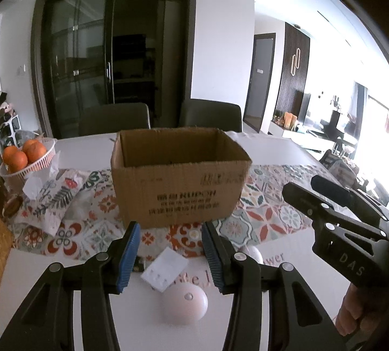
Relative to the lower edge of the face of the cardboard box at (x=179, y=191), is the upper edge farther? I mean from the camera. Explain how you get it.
Normal (right, down, forward): (0.27, 0.61, -0.74)
Result: No
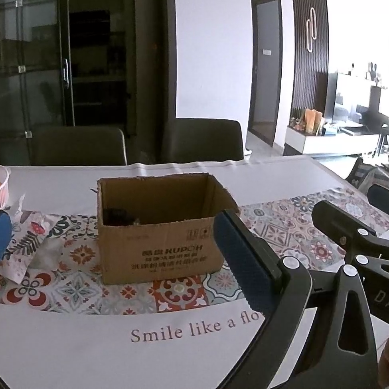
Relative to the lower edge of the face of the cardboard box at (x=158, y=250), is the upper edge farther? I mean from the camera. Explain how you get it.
Normal (right, down, forward): (0.32, 0.55, -0.77)
Result: No
